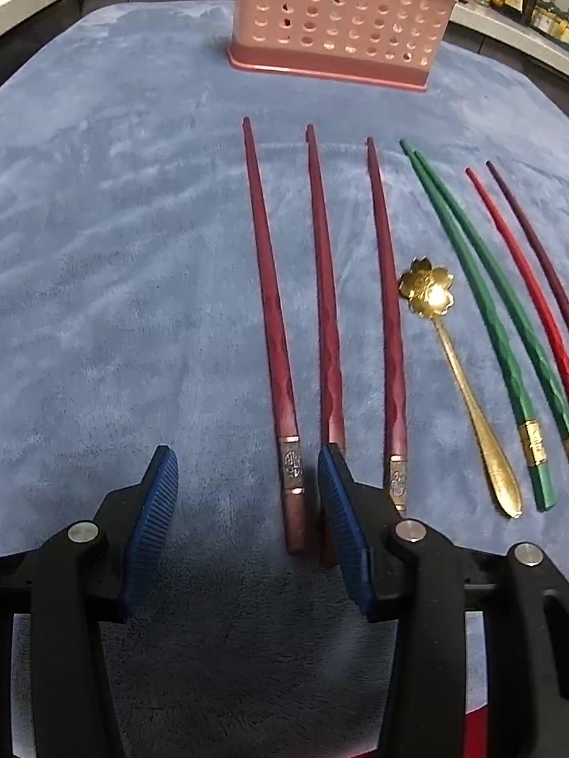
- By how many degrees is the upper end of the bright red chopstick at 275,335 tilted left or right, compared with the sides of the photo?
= 7° left.
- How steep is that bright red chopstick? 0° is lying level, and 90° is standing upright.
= 0°.
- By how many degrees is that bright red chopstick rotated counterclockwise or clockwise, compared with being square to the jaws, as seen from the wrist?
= 6° counterclockwise.
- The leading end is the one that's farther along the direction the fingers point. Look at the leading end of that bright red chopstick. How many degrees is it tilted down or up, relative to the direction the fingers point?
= 47° up.
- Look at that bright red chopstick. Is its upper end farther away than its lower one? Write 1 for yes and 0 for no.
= 1
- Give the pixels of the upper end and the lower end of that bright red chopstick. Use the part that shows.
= 244,117 and 299,554
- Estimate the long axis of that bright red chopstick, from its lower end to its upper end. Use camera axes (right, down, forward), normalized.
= x=-0.11, y=-0.91, z=0.39
